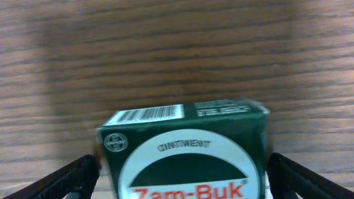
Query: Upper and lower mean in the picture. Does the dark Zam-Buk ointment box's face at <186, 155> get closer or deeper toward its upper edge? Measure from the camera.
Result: Closer
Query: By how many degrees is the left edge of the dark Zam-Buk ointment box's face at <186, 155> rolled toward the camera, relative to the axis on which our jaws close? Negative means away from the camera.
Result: -1
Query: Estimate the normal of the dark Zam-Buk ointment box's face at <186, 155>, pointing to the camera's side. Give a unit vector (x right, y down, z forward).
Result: (-0.02, 0.14, -0.99)
